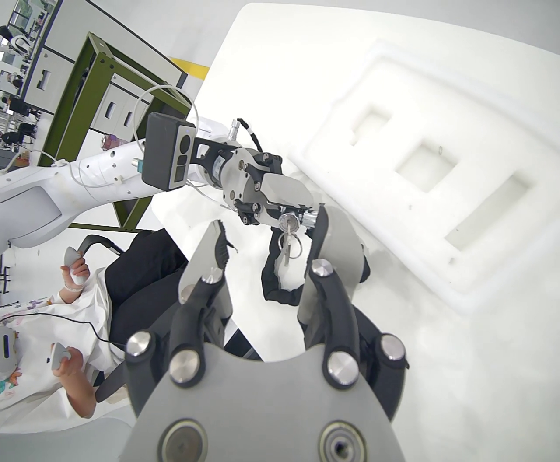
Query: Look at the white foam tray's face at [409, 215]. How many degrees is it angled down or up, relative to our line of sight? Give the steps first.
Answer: Normal (right, down, forward): x=-0.49, y=-0.06, z=-0.87
Result: 7 deg up
